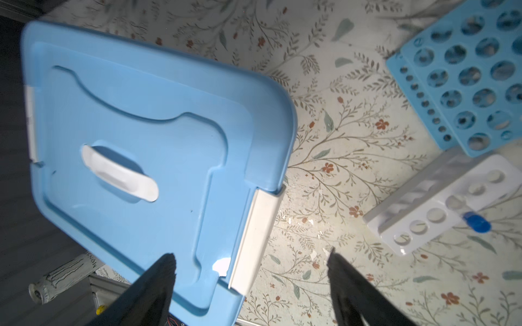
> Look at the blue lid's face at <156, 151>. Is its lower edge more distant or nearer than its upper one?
more distant
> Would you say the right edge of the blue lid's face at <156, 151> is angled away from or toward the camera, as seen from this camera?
toward the camera
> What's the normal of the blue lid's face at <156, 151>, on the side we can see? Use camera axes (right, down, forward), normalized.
[-0.31, 0.20, -0.93]
